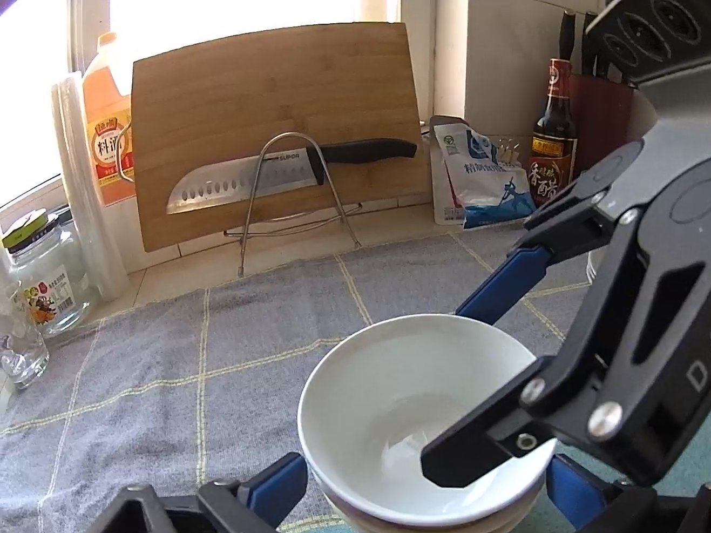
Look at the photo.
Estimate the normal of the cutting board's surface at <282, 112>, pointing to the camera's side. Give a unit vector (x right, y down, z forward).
x=0.21, y=0.05, z=-0.98

